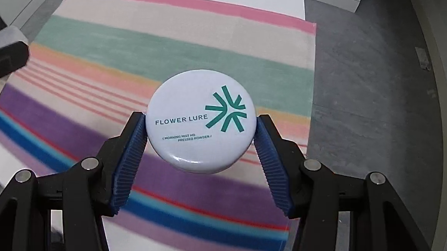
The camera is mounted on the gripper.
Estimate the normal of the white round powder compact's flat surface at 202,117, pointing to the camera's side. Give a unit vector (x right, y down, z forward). (0.07, -0.32, -0.94)
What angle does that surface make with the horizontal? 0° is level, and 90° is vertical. 2 degrees
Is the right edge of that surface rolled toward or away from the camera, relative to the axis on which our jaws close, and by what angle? 2 degrees toward
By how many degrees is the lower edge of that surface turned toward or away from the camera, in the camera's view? 21 degrees toward
